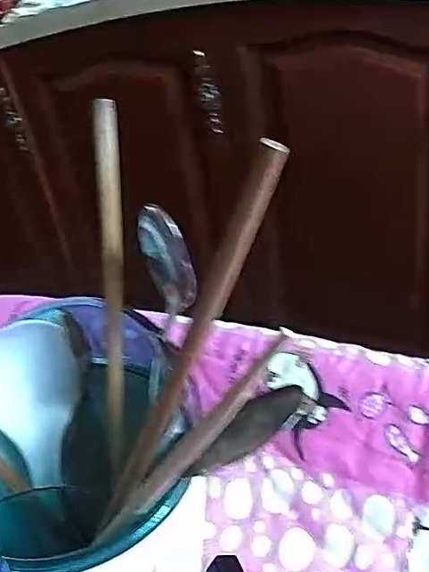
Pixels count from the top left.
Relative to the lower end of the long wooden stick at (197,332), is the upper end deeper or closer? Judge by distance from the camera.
closer
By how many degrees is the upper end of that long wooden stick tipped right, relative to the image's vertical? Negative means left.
24
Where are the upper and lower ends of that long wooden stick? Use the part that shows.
(278,142) and (111,522)
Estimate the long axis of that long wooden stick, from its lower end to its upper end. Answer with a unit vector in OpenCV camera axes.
[0.34, -0.78, -0.53]
